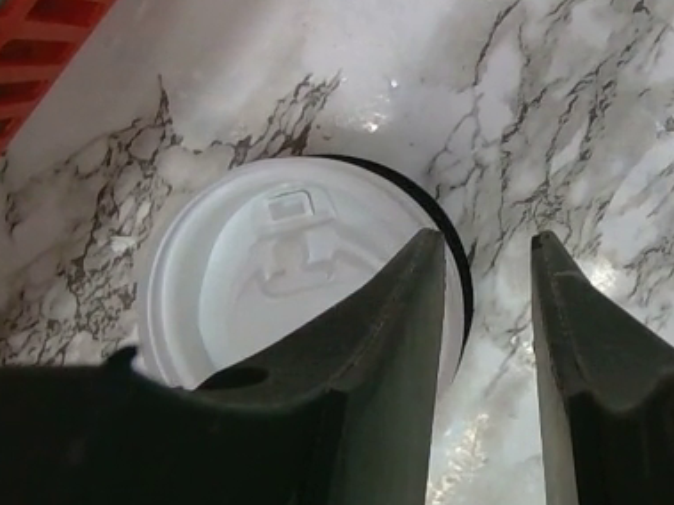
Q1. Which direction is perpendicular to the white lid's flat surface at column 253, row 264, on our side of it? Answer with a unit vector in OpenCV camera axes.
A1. x=-0.15, y=0.25, z=-0.96

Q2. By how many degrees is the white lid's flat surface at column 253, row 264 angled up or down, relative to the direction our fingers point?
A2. 43 degrees up

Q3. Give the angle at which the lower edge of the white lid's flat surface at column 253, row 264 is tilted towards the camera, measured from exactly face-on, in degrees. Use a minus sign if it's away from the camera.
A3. -15

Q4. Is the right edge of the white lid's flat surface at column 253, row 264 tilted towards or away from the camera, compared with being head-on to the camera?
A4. towards

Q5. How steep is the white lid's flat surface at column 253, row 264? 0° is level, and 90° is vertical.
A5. 1 degree

